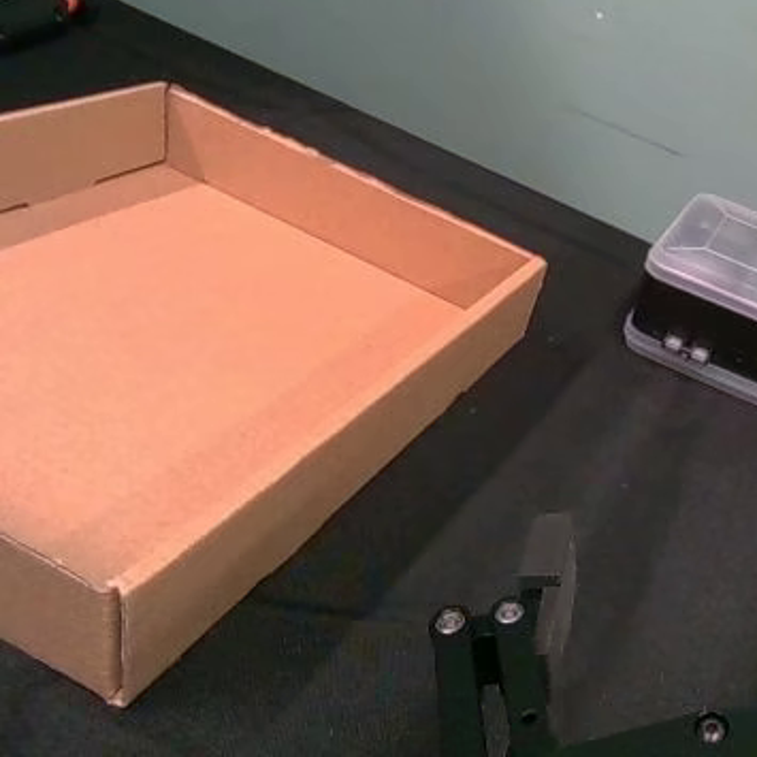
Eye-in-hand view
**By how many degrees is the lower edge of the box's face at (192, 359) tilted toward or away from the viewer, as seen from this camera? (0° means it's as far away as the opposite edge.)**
Toward the viewer by 51°

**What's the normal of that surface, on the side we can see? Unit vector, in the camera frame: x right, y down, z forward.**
[0.12, -0.76, -0.64]

